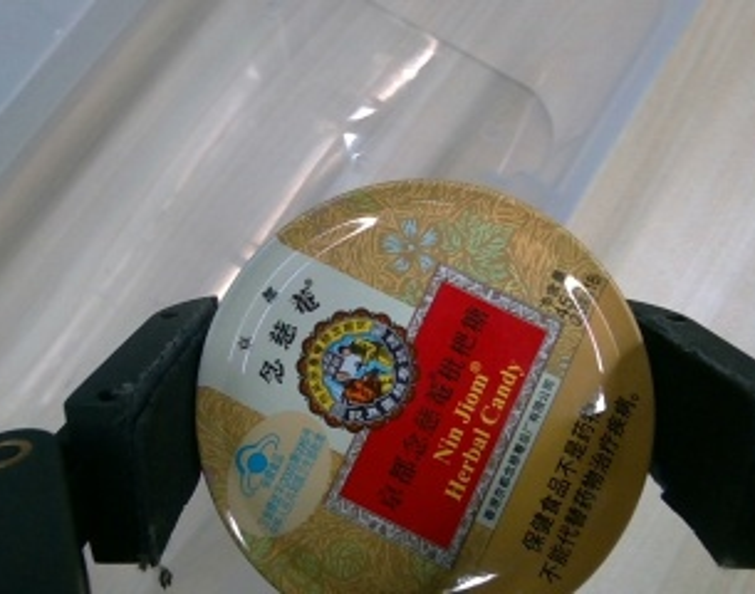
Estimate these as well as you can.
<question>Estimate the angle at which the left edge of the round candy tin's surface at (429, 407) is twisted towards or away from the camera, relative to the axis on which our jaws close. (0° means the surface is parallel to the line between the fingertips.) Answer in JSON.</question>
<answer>{"direction": "away", "degrees": 1}</answer>
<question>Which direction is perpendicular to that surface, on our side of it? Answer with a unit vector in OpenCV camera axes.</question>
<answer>[0.00, -0.05, -1.00]</answer>
